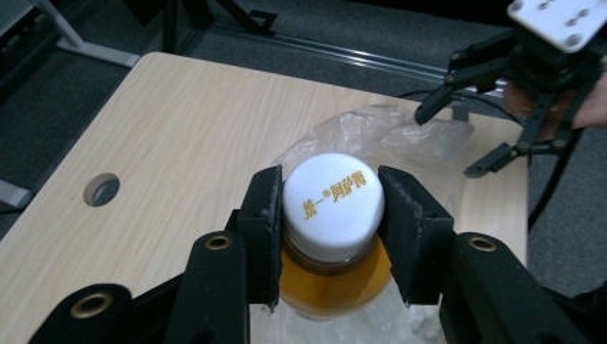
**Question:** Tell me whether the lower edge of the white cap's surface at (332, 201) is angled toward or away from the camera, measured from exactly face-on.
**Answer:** Toward the camera.

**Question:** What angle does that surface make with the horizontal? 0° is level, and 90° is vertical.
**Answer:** 4°.

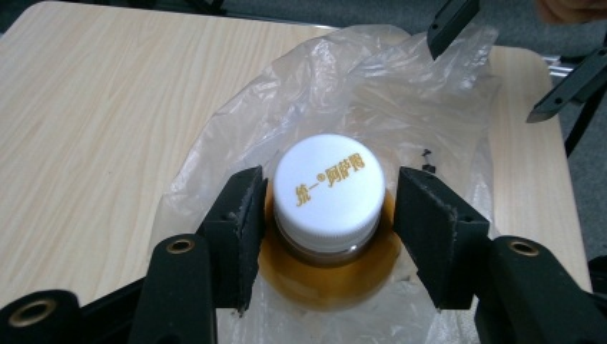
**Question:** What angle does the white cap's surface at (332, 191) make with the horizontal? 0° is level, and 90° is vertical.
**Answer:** 6°.

